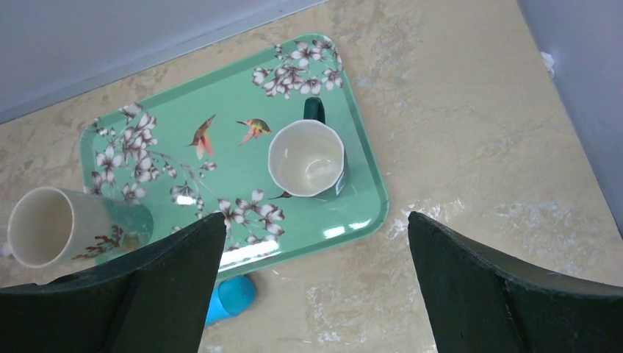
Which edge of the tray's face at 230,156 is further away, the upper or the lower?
Upper

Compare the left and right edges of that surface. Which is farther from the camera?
Left

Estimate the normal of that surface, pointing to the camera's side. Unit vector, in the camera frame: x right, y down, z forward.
(-0.21, -0.16, -0.96)

